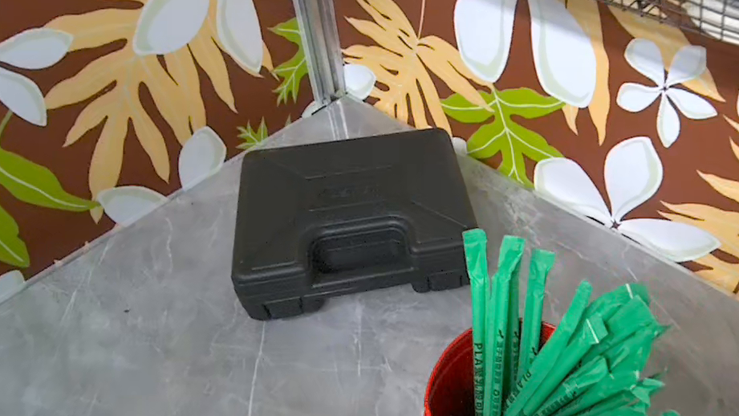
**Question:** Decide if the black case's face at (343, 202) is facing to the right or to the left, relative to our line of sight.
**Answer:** left

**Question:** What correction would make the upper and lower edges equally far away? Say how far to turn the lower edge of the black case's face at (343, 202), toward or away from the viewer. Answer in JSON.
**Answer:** {"turn": "away", "degrees": 49}

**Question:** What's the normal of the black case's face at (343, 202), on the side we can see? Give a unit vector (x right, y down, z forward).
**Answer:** [-0.12, -0.75, -0.65]

